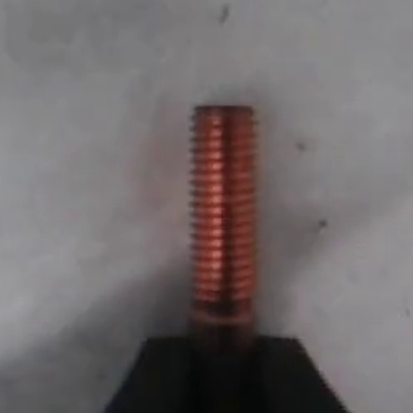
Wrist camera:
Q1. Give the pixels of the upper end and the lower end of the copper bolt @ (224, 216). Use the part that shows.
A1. (222, 106) and (226, 328)

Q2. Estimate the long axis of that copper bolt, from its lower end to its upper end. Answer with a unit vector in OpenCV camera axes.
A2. [-0.02, -1.00, -0.06]

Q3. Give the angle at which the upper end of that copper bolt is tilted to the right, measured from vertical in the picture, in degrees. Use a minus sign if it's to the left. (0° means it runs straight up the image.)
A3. -1

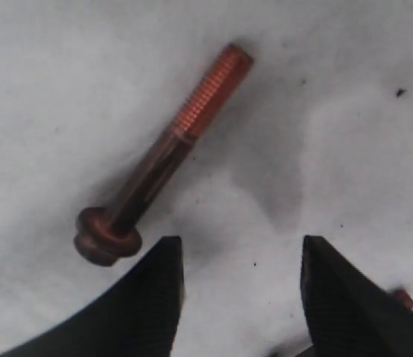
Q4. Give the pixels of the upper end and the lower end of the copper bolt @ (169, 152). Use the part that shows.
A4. (243, 50) and (89, 261)

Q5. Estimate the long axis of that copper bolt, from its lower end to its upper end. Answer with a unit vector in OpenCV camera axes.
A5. [0.58, -0.78, -0.24]

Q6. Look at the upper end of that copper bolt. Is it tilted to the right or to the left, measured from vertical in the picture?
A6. right

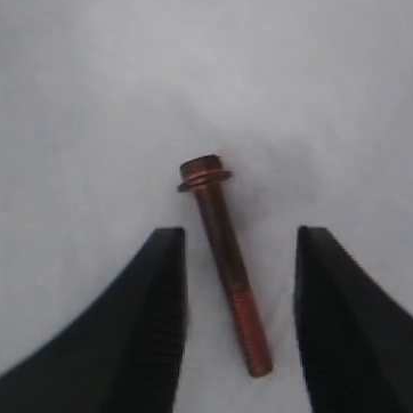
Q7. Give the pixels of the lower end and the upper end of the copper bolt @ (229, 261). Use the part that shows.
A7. (264, 375) and (197, 158)

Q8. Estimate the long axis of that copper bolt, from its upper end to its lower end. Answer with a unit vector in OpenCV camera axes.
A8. [0.30, 0.95, 0.06]

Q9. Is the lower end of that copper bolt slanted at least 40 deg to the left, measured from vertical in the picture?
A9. no

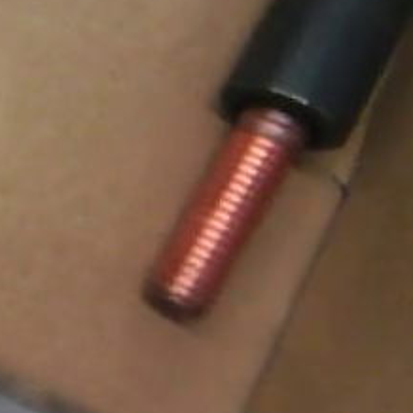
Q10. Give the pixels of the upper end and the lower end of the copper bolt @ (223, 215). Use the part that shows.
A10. (282, 112) and (166, 315)

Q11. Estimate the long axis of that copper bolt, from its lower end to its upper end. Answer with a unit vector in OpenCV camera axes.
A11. [0.46, -0.86, 0.22]

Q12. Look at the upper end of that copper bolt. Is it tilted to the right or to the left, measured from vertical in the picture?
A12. right

